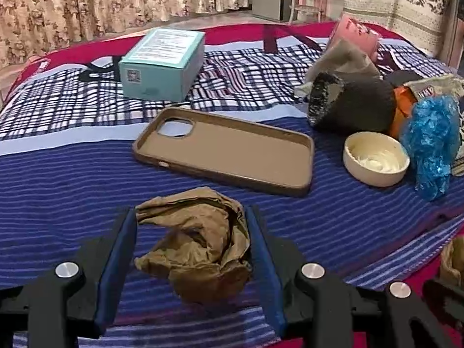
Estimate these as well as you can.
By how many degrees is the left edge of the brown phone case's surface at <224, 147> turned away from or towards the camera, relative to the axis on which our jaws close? Away by 3°.
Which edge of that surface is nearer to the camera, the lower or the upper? Lower.
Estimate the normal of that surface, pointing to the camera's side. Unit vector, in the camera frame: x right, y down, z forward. (0.05, -0.74, -0.67)
